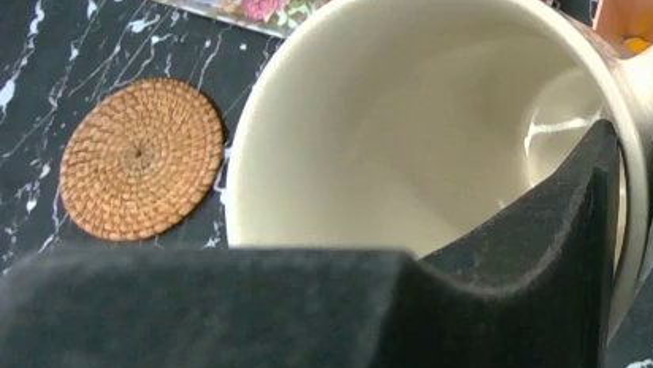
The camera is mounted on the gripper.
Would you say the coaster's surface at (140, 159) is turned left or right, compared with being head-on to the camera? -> Left
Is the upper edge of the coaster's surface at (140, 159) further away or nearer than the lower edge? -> Further away
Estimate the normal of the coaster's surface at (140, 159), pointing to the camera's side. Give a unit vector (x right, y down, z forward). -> (-0.48, -0.14, -0.87)
